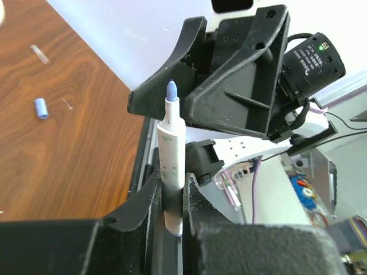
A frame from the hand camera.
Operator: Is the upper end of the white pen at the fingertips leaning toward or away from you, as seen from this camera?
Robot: toward me
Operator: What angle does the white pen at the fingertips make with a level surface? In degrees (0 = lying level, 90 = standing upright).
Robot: 38 degrees
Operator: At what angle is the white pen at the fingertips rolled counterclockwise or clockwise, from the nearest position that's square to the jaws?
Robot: clockwise by 2 degrees
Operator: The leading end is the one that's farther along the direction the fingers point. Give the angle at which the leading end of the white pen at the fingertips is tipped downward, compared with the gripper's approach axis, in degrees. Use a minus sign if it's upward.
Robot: -75
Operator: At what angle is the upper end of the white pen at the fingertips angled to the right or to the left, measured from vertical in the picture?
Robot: 0 degrees
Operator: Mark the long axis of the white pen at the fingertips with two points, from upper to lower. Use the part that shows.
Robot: 172,80 and 172,236
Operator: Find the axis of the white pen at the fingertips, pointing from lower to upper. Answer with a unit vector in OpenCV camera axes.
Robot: x=0.03, y=-0.84, z=-0.55
